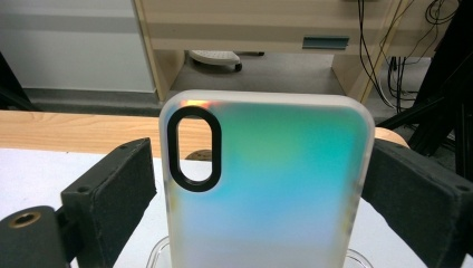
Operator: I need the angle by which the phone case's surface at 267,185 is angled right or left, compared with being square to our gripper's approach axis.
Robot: Left by 3 degrees.
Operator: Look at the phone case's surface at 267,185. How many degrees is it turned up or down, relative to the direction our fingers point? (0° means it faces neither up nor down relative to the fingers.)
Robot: Down by 5 degrees.
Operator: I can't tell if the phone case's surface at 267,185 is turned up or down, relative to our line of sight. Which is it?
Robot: Down.
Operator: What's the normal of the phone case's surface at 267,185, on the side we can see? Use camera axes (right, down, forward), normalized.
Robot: [-0.05, 0.39, -0.92]
